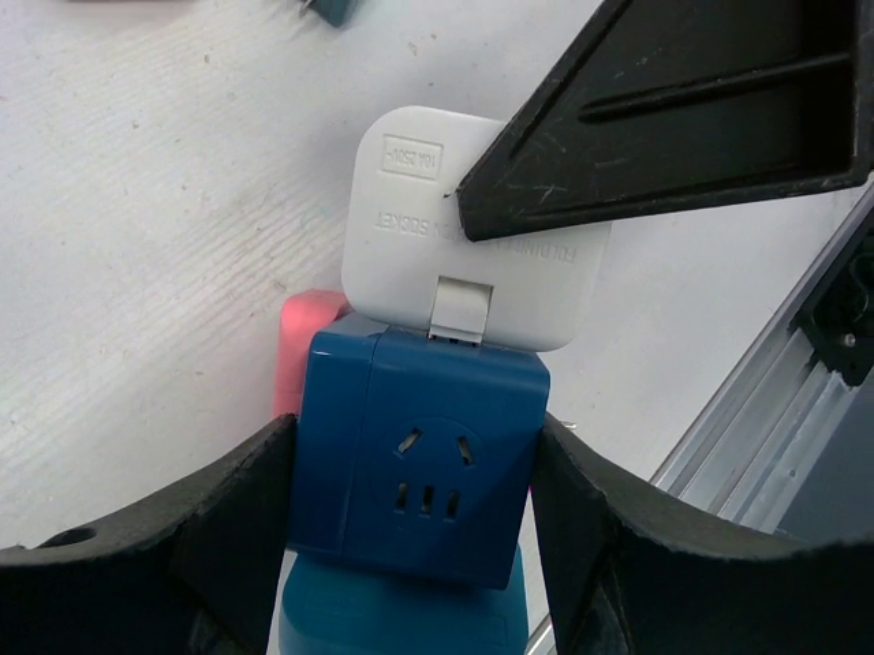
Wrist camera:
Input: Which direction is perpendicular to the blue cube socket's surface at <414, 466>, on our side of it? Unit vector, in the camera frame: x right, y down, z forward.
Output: (-0.04, 0.12, -0.99)
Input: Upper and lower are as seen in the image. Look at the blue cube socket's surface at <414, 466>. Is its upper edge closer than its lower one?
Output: yep
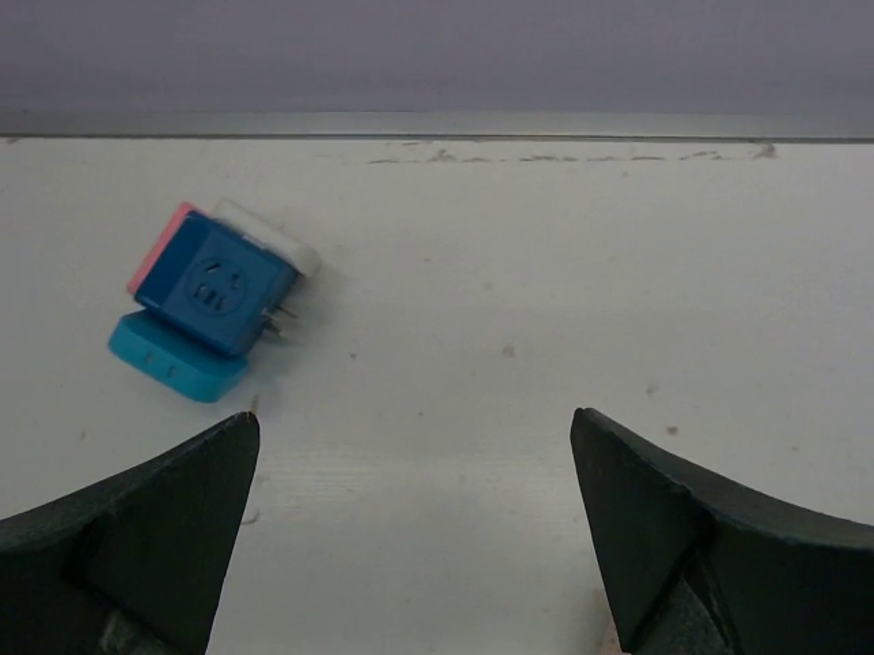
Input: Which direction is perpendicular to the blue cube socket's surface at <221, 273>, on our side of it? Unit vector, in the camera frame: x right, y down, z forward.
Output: (0.19, -0.04, -0.98)
